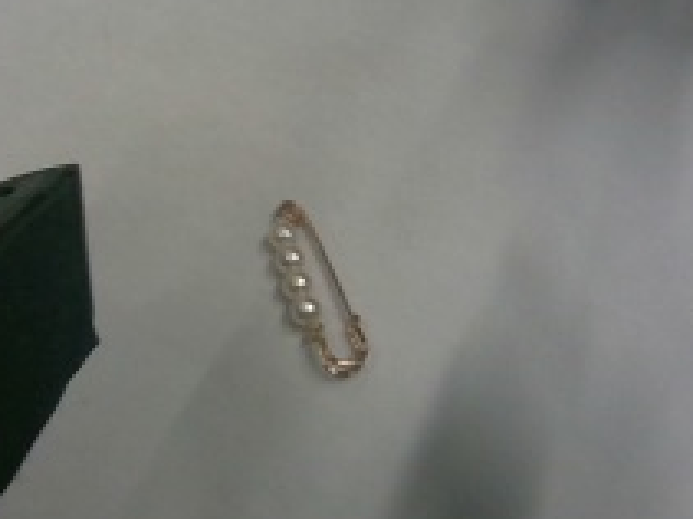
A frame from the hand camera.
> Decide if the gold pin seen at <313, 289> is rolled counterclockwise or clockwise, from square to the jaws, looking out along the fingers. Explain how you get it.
Ends: upper <276, 205>; lower <351, 375>
Axis, lower to upper (right, down, forward): (-0.40, -0.83, 0.38)
Fingers: (-0.01, -0.41, 0.91)
Result: counterclockwise
